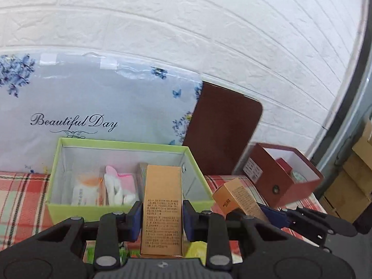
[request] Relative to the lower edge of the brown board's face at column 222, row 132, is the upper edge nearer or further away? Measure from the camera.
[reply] nearer
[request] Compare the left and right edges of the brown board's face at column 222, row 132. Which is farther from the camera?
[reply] right
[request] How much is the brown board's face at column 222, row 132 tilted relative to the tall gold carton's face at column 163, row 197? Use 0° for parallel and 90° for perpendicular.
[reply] 78°
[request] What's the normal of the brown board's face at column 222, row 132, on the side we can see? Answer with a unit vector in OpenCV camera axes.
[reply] (0.38, 0.52, -0.76)
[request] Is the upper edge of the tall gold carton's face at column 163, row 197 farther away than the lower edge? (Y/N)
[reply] Y
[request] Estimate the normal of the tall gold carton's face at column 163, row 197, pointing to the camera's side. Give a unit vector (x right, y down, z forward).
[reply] (0.15, -0.71, -0.69)
